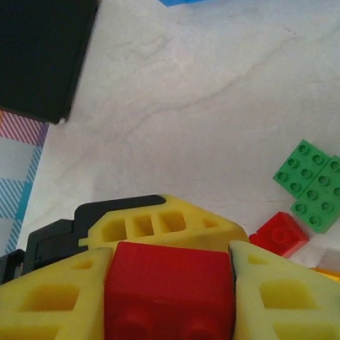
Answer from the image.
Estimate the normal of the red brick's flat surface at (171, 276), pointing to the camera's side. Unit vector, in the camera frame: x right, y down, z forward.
(0.04, -0.86, -0.52)

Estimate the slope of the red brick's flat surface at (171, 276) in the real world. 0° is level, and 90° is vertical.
60 degrees

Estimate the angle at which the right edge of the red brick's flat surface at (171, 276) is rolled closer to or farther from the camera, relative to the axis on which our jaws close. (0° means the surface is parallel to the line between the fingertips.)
farther from the camera by 3 degrees

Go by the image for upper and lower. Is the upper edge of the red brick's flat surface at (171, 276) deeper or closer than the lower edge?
deeper

